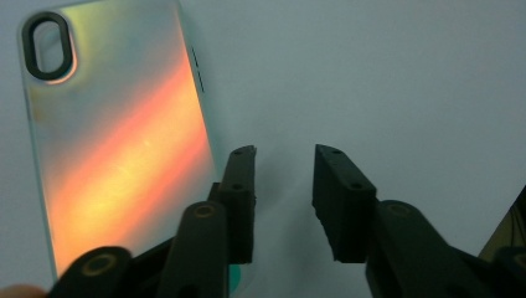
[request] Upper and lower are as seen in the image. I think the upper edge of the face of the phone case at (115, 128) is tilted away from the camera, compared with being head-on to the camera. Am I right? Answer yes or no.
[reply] yes
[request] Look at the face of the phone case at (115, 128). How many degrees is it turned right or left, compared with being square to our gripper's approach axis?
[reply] right by 7°
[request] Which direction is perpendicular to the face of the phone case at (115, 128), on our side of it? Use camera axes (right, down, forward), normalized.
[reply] x=0.11, y=-0.14, z=-0.98
